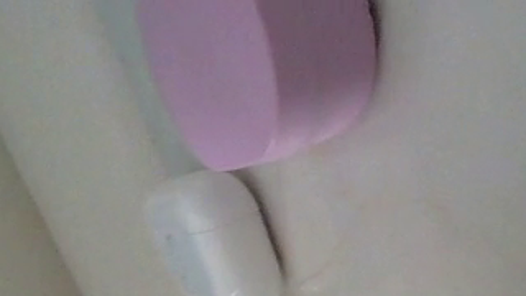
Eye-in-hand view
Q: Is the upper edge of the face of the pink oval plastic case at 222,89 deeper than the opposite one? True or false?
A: False.
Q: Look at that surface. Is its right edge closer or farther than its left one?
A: Closer.
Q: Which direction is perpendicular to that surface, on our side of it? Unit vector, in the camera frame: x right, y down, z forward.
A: (-0.83, 0.34, -0.44)
